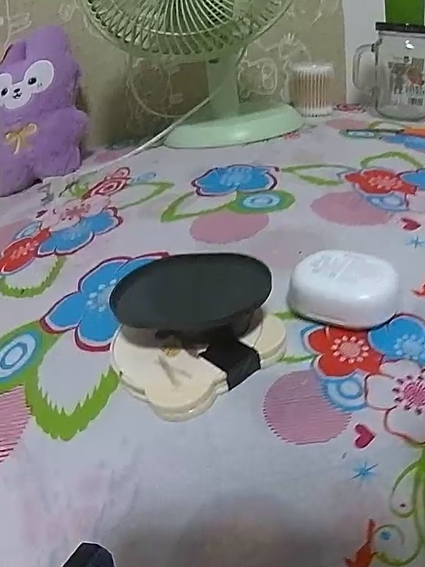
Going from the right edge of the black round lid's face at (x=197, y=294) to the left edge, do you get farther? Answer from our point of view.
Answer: Yes.
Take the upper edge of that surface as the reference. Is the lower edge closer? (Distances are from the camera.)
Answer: Yes.
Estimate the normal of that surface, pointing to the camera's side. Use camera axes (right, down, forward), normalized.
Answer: [-0.20, -0.82, -0.53]
